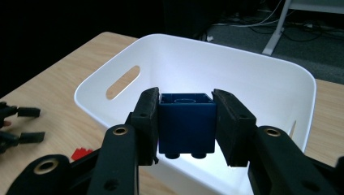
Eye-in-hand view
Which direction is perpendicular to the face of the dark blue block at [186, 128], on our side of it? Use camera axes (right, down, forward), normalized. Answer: [0.00, 0.22, -0.98]
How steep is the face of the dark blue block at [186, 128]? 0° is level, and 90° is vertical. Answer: 56°.
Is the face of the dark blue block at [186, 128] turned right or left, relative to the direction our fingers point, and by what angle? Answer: 1° left.
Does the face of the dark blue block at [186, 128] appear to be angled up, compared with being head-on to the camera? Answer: No.
